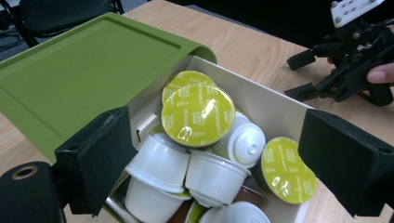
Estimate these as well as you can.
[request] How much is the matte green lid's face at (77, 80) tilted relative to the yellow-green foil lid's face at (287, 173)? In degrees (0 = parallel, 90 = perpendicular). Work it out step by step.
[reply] Normal (right, down, forward): (-0.02, -0.65, -0.76)
Other normal: (0.24, -0.40, -0.88)
Result: 22°.
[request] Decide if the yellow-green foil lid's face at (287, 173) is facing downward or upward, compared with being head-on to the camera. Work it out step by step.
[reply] Normal (right, down, forward): (0.24, -0.40, -0.88)
Result: Up.
